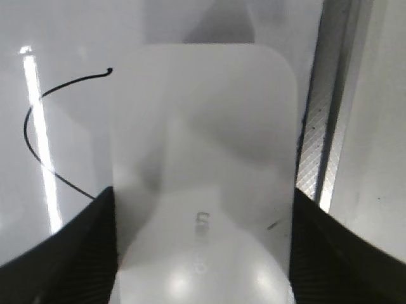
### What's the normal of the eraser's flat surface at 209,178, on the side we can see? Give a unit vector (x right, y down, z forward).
x=-0.05, y=0.21, z=-0.98

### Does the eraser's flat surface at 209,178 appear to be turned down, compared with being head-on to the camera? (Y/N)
Y

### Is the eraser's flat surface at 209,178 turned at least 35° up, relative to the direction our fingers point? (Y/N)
N

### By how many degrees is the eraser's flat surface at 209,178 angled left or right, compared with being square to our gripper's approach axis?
4° left

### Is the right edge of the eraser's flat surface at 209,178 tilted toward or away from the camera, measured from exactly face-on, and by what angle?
2° toward

